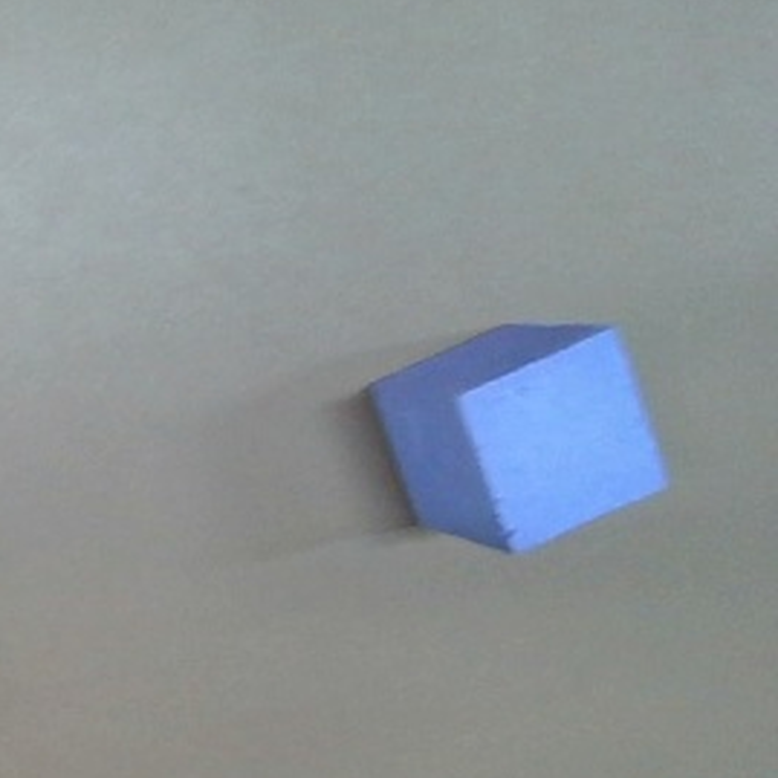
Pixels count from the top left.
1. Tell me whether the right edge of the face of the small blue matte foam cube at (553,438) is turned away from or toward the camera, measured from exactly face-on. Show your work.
Normal (right, down, forward): [0.45, 0.06, -0.89]
Result: away
